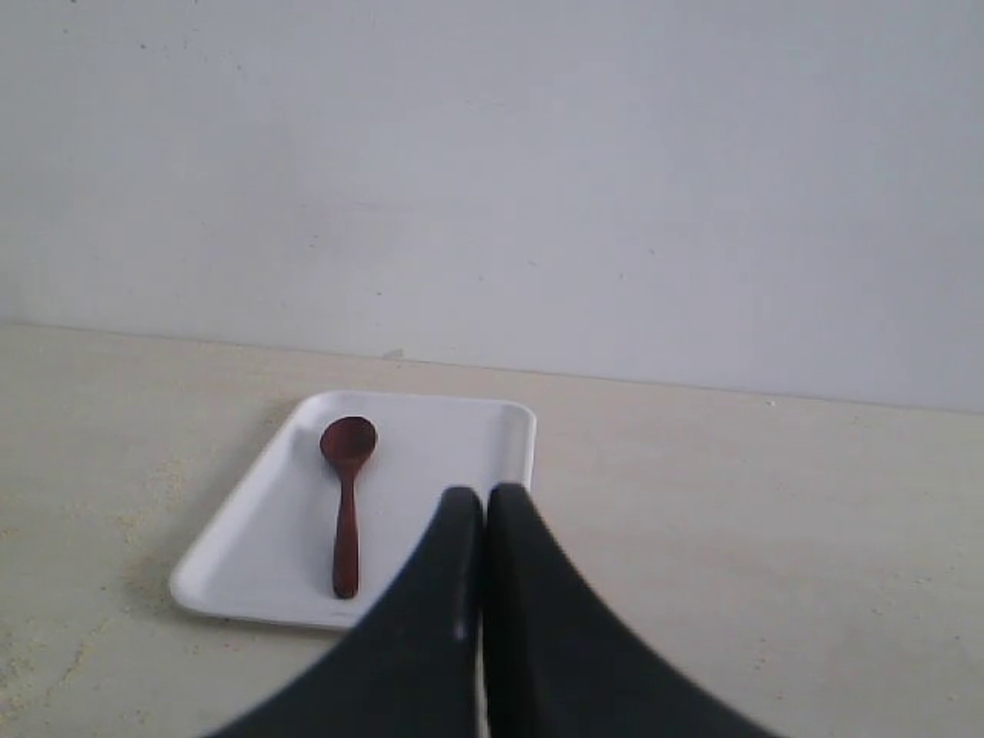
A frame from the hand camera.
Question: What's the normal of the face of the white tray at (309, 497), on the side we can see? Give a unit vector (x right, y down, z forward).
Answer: (0.02, -0.90, -0.43)

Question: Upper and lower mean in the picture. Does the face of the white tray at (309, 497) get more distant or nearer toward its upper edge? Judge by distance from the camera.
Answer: More distant.

